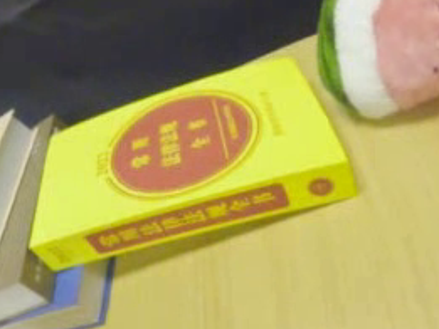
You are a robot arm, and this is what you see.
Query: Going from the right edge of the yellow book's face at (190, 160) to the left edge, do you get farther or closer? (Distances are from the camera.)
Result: farther
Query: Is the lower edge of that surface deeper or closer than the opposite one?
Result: closer
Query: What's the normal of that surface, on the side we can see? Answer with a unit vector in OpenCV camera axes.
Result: (-0.35, -0.69, -0.63)
